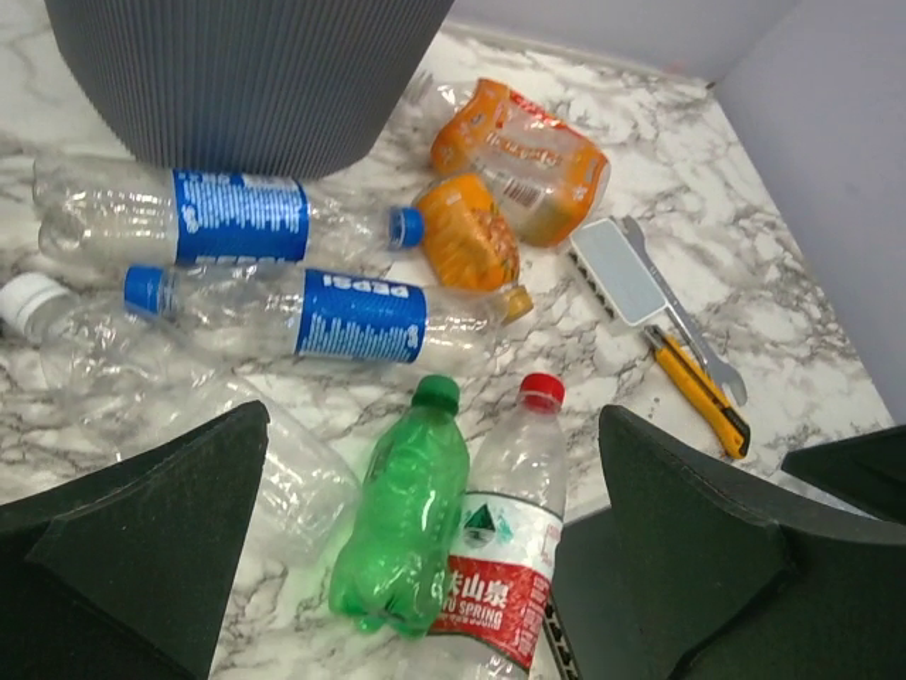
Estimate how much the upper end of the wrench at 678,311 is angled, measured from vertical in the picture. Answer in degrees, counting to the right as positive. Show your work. Ends: upper 620,220; lower 739,406
Result: -32
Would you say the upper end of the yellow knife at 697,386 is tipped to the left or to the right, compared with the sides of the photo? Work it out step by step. Ends: upper 647,325; lower 750,453
Result: Left
